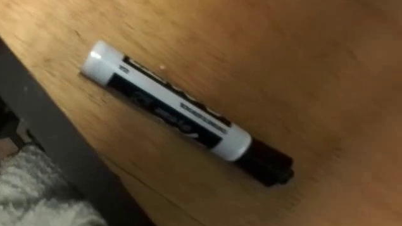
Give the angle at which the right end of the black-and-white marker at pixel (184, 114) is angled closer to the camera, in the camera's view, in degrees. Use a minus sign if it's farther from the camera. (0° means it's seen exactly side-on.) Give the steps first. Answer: Ends: right (289, 179); left (89, 54)
Axis, left to right (right, down, forward): x=0.80, y=0.55, z=0.24
Result: -13
